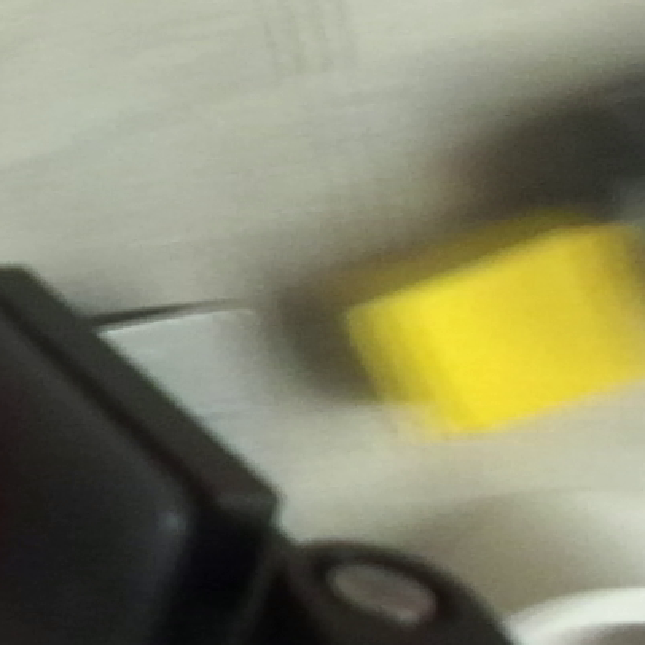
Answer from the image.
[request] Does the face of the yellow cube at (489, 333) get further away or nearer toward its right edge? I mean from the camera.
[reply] further away
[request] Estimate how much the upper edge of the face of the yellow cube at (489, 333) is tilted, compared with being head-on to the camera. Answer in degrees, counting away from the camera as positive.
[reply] -24
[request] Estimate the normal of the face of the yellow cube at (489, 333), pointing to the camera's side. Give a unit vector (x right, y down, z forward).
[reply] (0.24, 0.38, -0.89)
